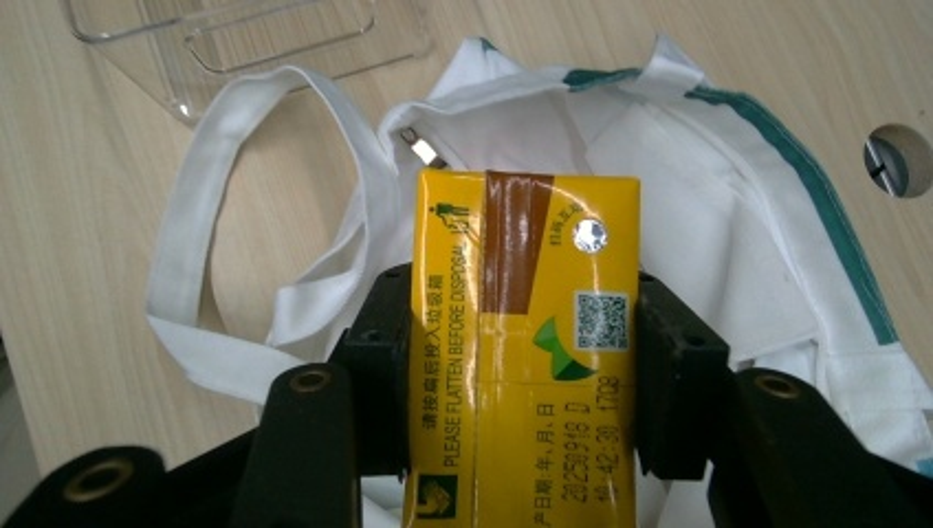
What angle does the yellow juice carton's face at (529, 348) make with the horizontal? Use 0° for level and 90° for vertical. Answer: 4 deg.
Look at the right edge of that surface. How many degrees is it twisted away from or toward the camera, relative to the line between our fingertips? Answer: 3 deg away.
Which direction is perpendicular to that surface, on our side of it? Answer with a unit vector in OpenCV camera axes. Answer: (0.06, -0.10, -0.99)
